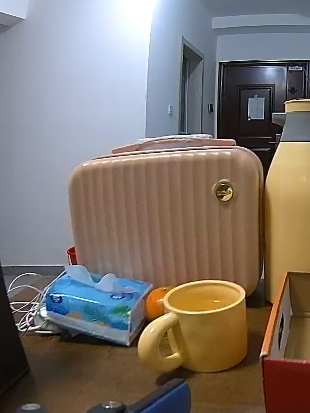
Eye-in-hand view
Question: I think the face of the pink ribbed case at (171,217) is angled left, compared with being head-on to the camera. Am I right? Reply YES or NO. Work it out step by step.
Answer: Normal (right, down, forward): (-0.32, 0.16, -0.93)
Result: YES

